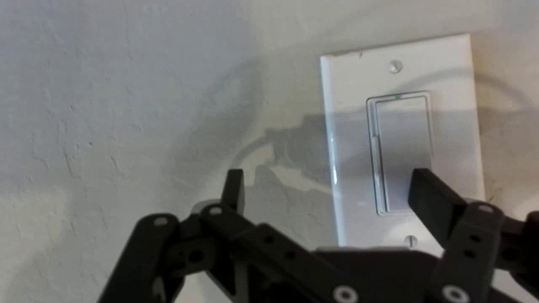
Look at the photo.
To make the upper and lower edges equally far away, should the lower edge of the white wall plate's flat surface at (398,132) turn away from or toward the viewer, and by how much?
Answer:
turn it 3° away from the viewer
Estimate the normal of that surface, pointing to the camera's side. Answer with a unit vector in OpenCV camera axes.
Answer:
[-0.21, 0.00, -0.98]
